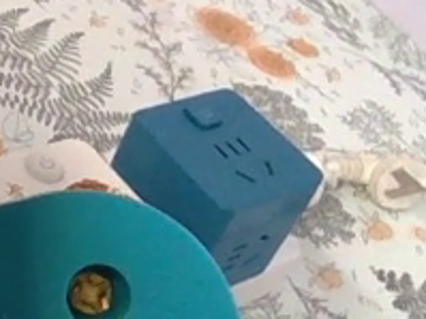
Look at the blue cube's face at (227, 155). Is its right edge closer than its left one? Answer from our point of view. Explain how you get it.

Normal (right, down, forward): [0.36, -0.70, -0.61]
Result: Nope

